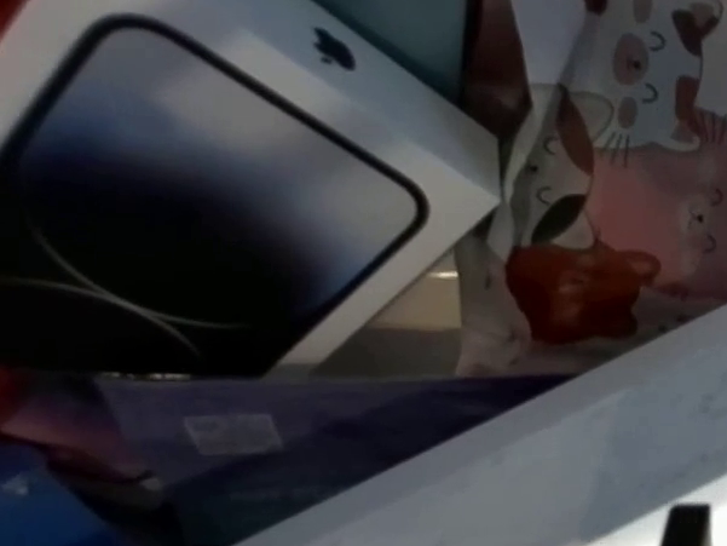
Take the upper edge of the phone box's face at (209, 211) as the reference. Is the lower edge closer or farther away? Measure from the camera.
Farther away.
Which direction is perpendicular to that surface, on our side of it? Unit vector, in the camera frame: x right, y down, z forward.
x=-0.05, y=0.65, z=-0.75
